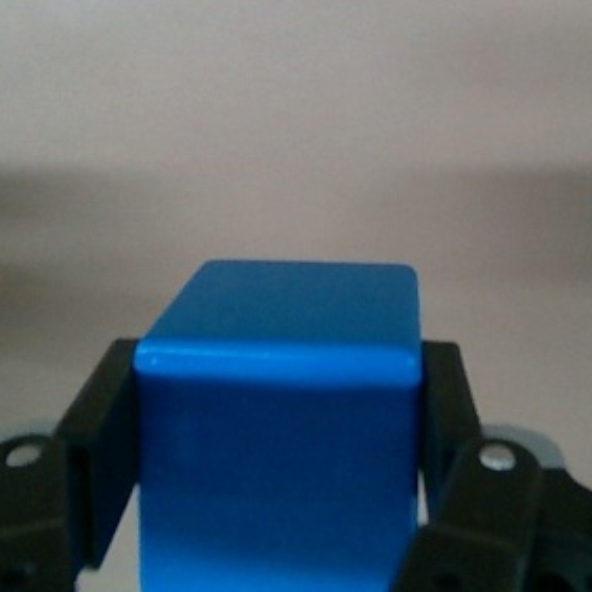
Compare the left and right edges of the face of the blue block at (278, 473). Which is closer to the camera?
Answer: right
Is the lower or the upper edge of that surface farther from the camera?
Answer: lower
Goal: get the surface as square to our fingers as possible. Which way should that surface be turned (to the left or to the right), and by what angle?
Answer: turn it right by 4°
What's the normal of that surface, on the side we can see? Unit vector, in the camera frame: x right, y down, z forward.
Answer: x=-0.11, y=0.29, z=-0.95
